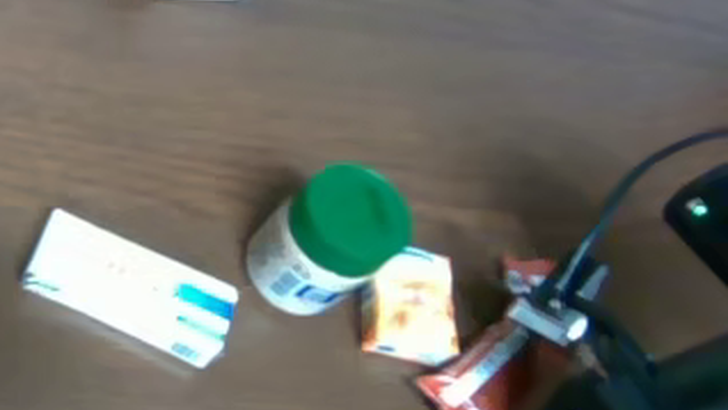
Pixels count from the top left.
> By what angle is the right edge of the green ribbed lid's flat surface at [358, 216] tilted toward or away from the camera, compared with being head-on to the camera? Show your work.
Normal (right, down, forward): [0.47, -0.44, -0.77]
Result: Away by 31°
